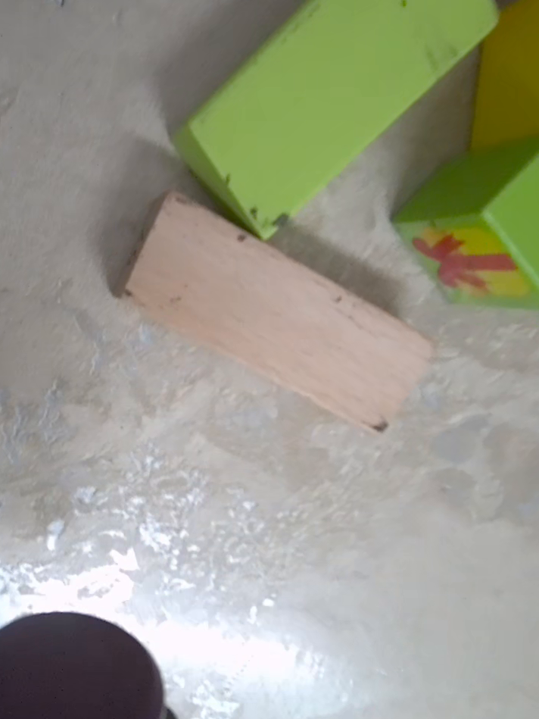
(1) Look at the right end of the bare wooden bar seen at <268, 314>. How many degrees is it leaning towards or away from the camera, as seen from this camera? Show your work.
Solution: Ends: right <412, 393>; left <140, 244>
Axis, left to right (right, down, forward): x=0.80, y=0.44, z=0.42
Result: 24 deg away from the camera
